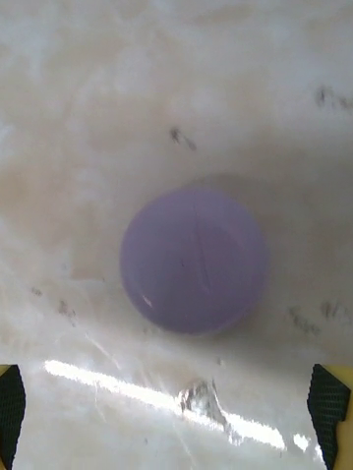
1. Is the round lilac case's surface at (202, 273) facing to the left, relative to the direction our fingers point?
yes
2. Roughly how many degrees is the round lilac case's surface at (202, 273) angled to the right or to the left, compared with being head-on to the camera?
left by 6°
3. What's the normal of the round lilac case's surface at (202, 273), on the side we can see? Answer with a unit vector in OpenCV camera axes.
x=-0.16, y=-0.23, z=-0.96
